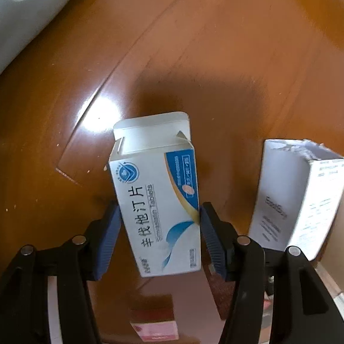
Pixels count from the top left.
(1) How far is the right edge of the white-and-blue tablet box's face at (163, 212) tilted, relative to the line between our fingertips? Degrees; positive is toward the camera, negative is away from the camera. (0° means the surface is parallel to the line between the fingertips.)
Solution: -1
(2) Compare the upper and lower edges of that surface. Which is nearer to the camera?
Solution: The upper edge.
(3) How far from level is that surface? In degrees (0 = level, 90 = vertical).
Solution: 2°.
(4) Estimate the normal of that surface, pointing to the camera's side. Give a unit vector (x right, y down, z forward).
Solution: x=0.10, y=0.32, z=-0.94
